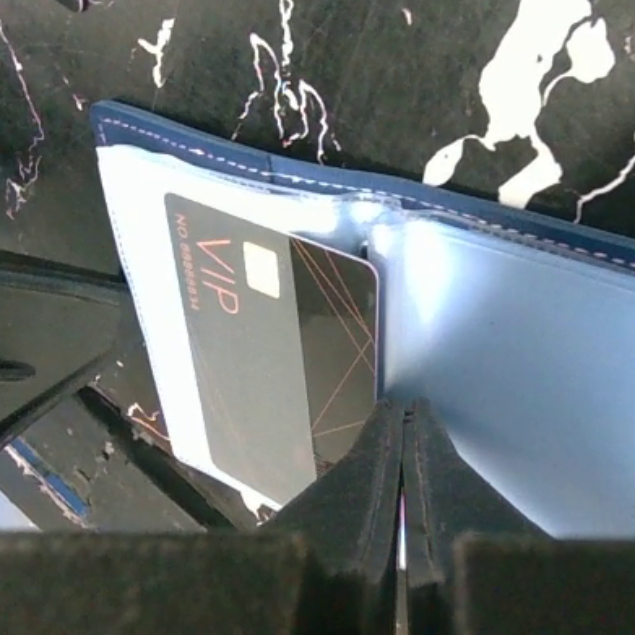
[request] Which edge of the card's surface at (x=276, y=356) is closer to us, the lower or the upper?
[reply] The upper edge.
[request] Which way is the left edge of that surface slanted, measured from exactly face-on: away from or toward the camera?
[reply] Away from the camera.
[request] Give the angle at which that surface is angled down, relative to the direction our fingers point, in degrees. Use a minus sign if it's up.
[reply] -19
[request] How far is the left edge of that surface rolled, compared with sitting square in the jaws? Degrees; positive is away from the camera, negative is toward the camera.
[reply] 30
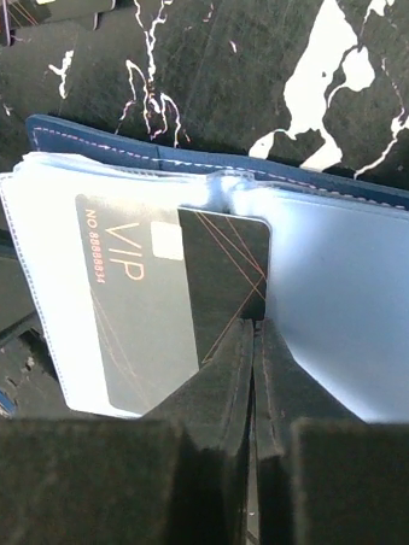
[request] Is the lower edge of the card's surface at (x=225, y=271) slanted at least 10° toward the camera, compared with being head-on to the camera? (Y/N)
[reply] N
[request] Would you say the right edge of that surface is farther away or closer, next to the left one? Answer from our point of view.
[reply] Closer.
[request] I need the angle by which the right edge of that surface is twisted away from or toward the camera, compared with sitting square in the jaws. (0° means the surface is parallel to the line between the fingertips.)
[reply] Toward the camera by 19°.
